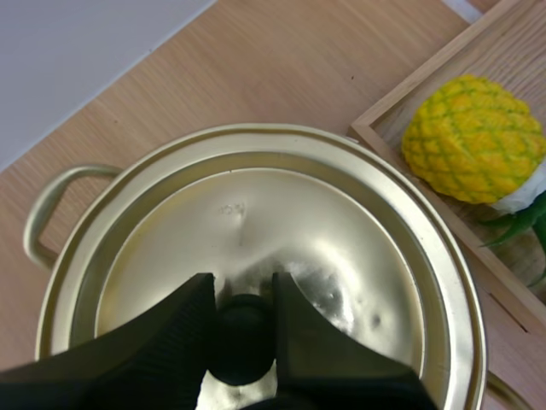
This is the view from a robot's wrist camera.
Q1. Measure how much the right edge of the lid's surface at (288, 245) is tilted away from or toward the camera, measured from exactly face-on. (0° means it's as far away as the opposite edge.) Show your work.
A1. Normal (right, down, forward): (-0.08, -0.17, -0.98)
Result: Toward by 2 degrees.

